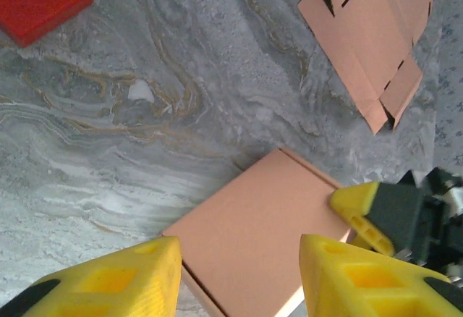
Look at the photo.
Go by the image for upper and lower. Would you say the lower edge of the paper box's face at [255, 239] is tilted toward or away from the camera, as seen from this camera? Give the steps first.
Normal (right, down, forward): (-0.09, -0.68, -0.73)
Result: toward the camera
